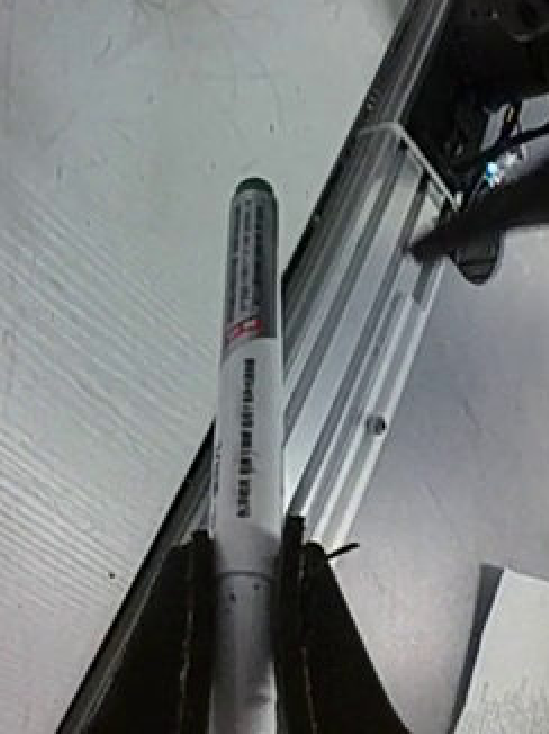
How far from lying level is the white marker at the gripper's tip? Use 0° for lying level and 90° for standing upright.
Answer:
28°
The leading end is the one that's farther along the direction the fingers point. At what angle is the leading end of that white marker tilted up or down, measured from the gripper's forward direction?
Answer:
7° up
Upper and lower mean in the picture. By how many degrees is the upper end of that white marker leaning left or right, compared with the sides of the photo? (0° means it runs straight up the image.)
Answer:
2° right
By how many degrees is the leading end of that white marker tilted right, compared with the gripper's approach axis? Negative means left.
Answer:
2
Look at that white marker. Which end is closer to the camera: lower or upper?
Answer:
lower
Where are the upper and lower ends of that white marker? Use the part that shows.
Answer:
(261, 179) and (239, 733)
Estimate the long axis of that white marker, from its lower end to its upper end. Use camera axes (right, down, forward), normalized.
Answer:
x=0.01, y=-0.73, z=0.69
